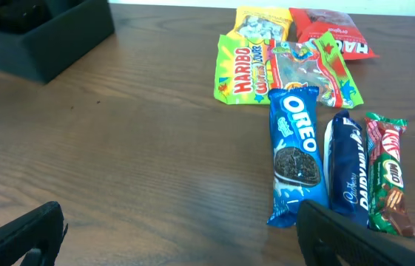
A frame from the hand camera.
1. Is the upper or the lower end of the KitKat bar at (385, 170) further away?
upper
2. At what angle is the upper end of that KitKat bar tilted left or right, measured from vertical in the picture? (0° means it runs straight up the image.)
2 degrees left
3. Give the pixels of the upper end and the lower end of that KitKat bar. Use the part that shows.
(383, 112) and (388, 233)
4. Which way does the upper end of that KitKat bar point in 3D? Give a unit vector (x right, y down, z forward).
[0.37, -0.72, 0.59]
